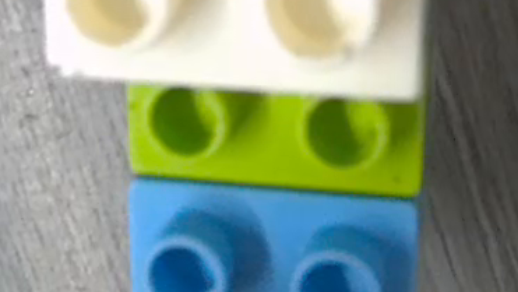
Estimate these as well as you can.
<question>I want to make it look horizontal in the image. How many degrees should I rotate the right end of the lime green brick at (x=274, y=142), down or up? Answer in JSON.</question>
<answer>{"turn": "up", "degrees": 7}</answer>
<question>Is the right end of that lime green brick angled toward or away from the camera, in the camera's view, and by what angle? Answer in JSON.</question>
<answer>{"direction": "toward", "degrees": 5}</answer>
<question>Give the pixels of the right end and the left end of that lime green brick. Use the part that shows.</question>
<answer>(x=423, y=159) and (x=125, y=124)</answer>
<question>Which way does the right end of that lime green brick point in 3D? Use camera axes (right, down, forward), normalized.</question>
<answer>(0.99, 0.11, -0.09)</answer>
